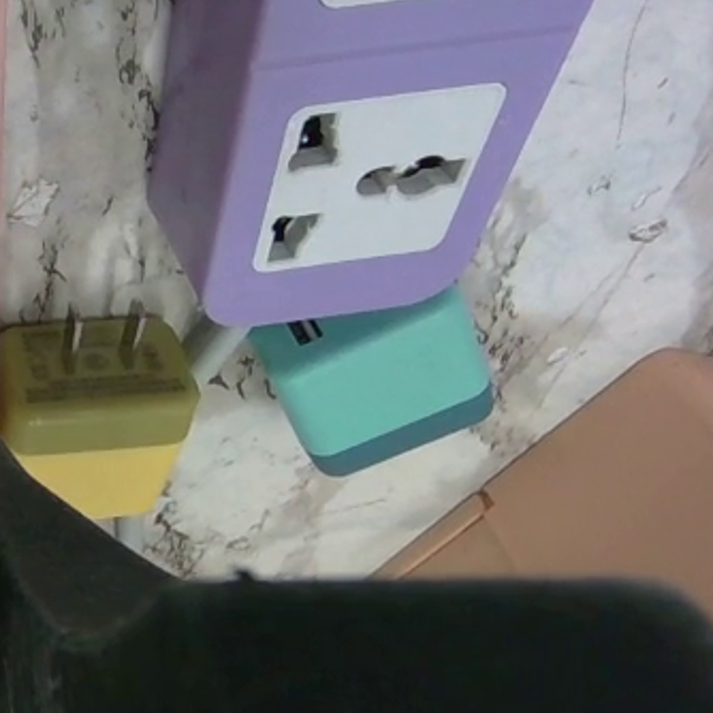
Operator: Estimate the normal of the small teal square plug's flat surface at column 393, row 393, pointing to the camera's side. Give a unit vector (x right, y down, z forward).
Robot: x=0.39, y=0.69, z=-0.61
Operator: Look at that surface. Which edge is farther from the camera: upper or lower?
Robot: The lower edge.
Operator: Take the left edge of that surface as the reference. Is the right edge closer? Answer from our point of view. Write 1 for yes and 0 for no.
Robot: 0
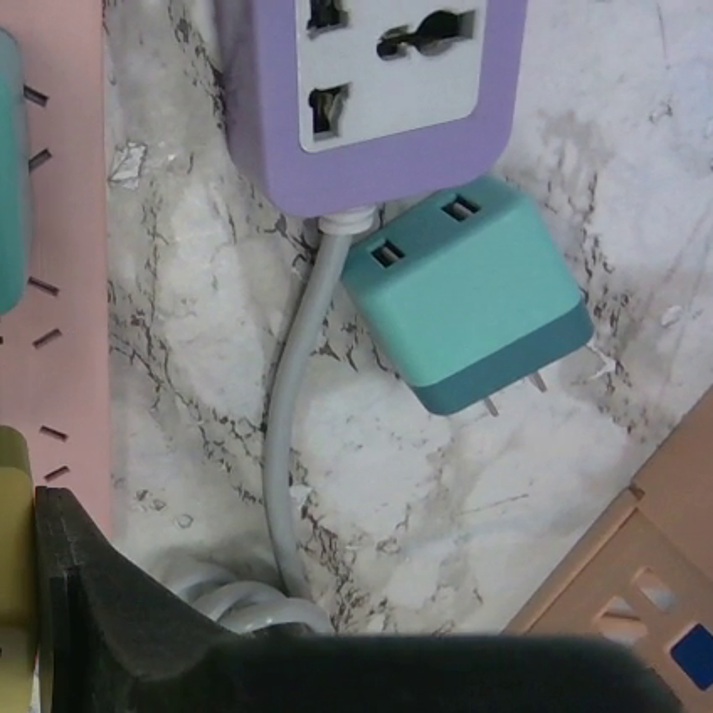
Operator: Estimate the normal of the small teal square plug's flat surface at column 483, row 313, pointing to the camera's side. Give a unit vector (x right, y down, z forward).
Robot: x=0.32, y=0.46, z=-0.83
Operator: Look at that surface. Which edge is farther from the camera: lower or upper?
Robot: The lower edge.
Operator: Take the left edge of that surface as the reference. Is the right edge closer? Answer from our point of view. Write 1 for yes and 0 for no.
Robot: 0
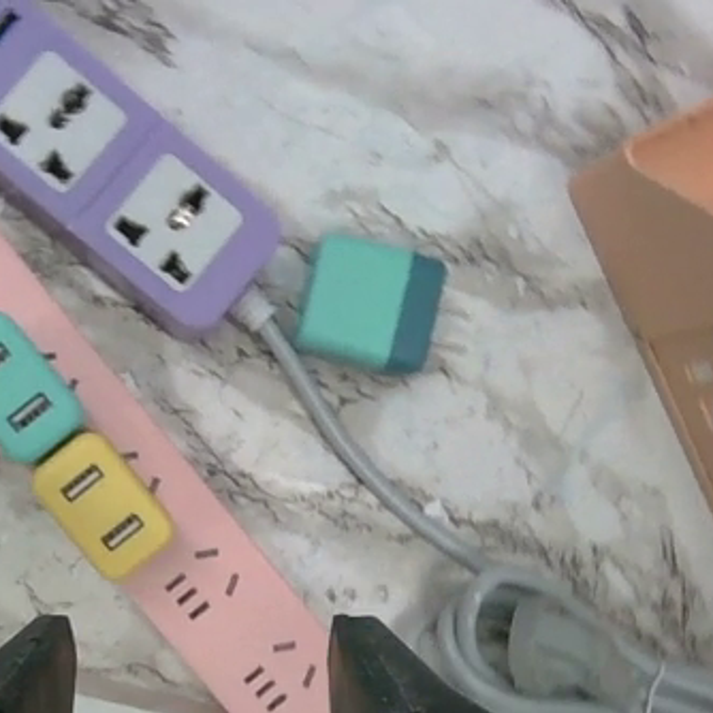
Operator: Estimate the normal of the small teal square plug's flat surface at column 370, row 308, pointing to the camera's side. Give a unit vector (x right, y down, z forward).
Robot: x=0.18, y=-0.14, z=-0.97
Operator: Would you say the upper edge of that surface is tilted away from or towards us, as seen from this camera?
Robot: Away from us.
